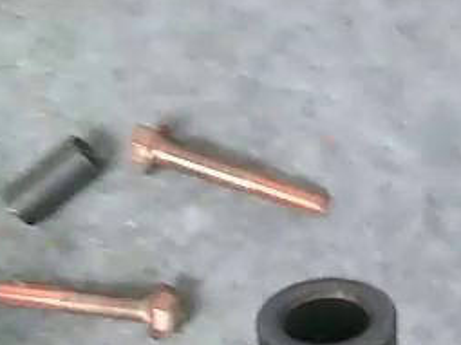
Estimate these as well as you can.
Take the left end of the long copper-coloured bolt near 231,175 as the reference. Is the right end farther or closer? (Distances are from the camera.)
Closer.
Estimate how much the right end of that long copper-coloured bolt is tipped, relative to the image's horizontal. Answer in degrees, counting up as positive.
-18
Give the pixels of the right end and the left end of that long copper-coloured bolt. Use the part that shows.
327,207 and 130,141
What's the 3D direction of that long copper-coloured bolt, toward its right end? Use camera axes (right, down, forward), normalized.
[0.92, 0.30, -0.24]
